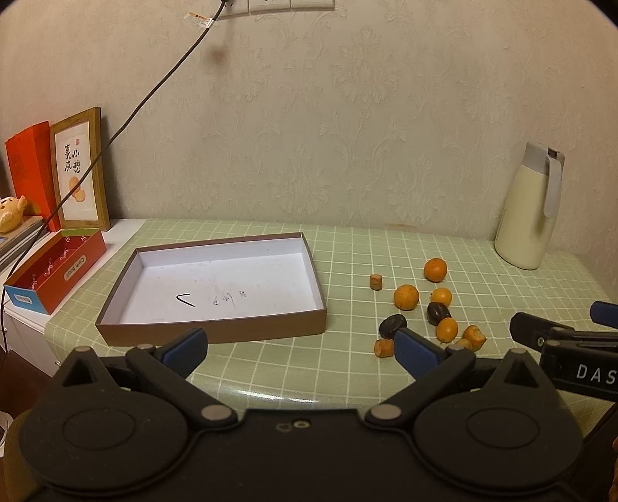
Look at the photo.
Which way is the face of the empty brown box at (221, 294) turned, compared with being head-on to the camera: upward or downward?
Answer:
Up
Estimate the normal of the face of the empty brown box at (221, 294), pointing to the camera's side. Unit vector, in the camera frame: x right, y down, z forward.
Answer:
x=0.01, y=-0.85, z=-0.53
